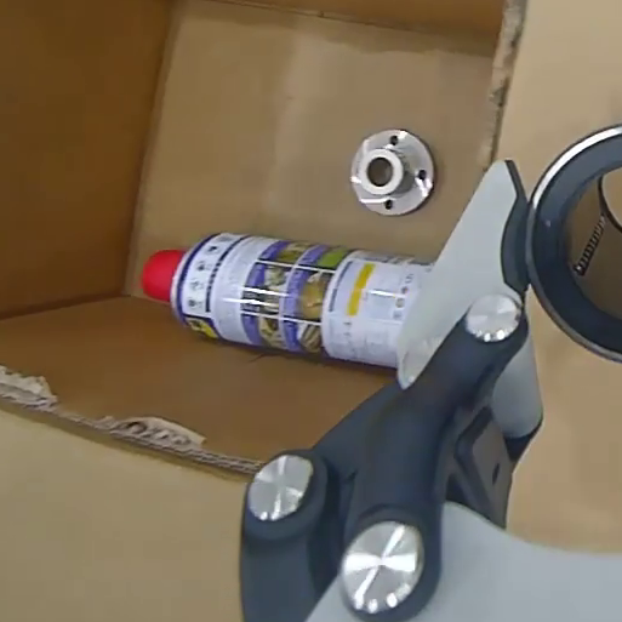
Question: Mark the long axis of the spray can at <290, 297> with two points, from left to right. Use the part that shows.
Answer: <143, 268> and <418, 320>

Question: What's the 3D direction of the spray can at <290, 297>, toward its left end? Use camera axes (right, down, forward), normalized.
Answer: (-0.84, -0.21, 0.51)

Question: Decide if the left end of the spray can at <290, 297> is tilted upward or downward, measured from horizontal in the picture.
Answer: upward

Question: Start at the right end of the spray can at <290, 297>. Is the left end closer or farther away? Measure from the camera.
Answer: farther away

